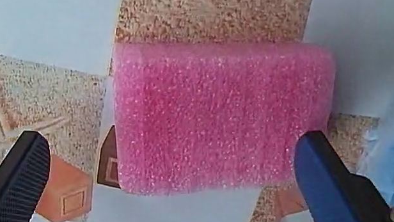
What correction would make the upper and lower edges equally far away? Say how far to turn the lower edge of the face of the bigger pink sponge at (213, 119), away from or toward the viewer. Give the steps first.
Normal (right, down, forward): (0.16, 0.39, -0.90)
Result: turn it toward the viewer by 25°
